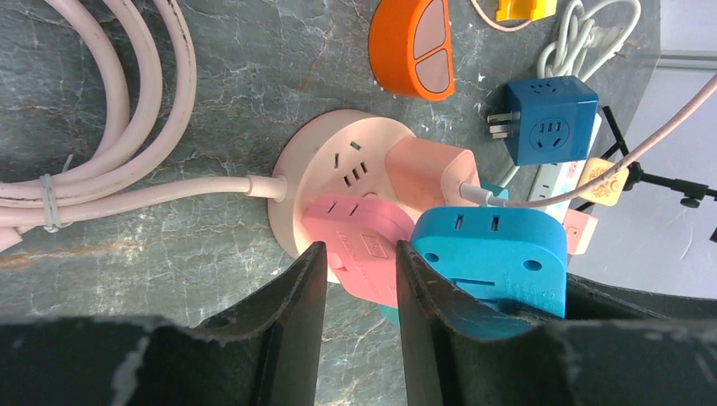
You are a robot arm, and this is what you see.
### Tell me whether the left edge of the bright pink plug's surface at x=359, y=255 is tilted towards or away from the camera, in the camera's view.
away

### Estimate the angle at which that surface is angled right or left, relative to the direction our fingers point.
33 degrees left

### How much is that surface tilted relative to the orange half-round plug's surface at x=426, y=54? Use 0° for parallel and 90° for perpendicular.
77 degrees

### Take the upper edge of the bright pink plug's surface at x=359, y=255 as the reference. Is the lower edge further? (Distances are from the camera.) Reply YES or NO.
YES

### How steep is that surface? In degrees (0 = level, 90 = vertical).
78 degrees

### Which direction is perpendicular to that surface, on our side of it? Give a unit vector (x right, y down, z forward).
(-0.55, 0.59, -0.59)

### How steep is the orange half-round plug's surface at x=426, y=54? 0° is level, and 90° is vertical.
1 degree

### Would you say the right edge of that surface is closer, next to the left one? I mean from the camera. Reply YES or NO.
NO

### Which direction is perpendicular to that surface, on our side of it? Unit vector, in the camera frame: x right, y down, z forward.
(0.66, 0.32, -0.68)

